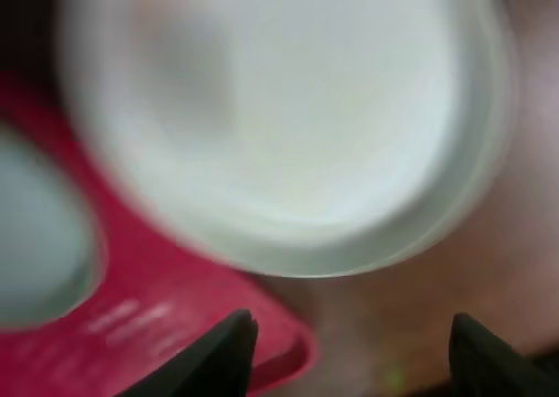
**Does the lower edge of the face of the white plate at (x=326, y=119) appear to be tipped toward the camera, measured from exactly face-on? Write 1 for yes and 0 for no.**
0

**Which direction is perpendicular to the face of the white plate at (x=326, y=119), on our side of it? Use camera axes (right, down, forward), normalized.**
(-0.11, 0.51, -0.85)

